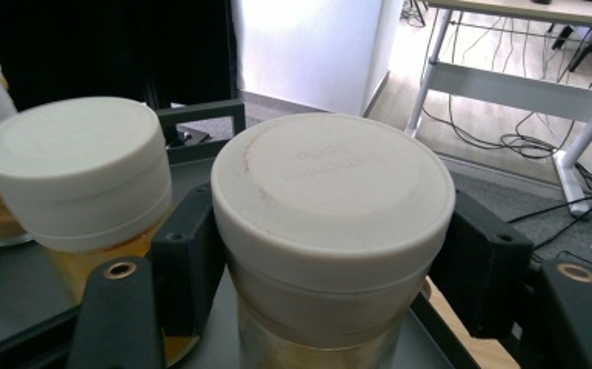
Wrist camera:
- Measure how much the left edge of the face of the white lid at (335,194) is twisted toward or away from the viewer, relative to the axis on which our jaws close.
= toward by 2 degrees
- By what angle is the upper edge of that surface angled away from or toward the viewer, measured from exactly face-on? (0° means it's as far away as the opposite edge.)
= away by 47 degrees
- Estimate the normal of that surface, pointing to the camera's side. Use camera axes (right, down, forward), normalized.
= [0.04, -0.74, -0.67]
